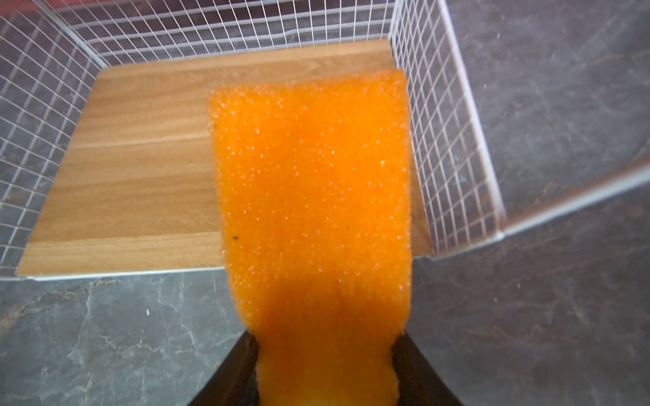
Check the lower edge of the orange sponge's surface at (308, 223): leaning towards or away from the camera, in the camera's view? Away from the camera.
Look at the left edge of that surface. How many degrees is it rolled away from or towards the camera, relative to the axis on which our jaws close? 2° away from the camera.
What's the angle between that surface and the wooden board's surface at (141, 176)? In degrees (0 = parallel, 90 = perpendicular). 26°.
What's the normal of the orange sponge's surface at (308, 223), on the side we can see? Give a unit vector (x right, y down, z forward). (-0.01, 0.10, -0.99)
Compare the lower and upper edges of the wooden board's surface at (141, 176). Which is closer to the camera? The lower edge.
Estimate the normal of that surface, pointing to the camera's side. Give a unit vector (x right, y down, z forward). (-0.05, -0.34, -0.94)
